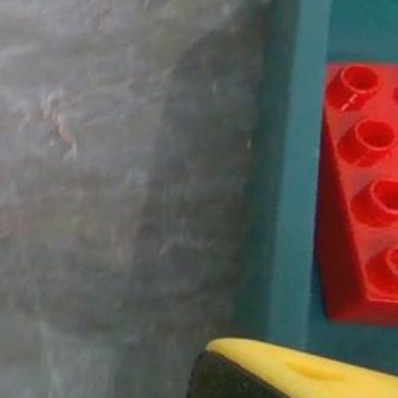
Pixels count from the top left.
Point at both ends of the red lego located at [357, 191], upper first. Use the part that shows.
[356, 63] and [359, 323]

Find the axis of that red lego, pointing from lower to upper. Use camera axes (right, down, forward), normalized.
x=0.09, y=-0.93, z=0.37

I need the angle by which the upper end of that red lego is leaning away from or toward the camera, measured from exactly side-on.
Away by 23°

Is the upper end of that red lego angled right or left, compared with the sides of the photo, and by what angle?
Left by 1°

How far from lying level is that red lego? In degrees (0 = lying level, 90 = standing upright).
4°

